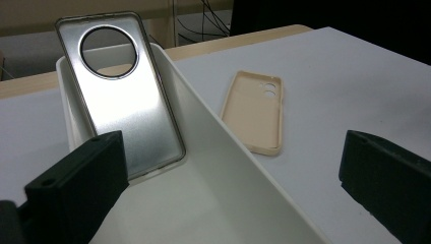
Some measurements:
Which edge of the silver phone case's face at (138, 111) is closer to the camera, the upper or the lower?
The lower edge.
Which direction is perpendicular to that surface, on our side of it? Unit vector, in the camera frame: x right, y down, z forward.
x=0.38, y=-0.12, z=-0.92
